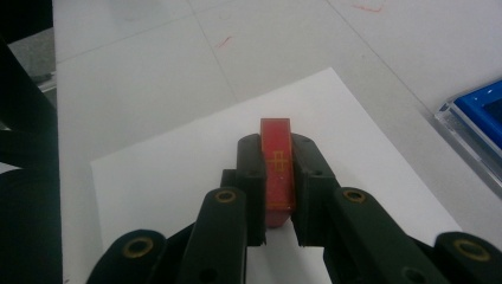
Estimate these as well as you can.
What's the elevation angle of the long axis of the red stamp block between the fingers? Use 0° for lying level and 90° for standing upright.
1 degree
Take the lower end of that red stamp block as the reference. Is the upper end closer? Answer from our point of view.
No
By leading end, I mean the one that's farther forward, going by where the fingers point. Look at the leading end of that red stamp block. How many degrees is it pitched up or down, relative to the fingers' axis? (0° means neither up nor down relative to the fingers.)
44 degrees up
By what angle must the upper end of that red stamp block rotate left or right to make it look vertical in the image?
Turn it 3 degrees right
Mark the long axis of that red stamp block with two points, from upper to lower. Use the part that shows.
275,118 and 281,227
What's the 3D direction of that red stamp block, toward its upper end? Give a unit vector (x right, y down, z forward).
x=0.00, y=-0.88, z=0.47
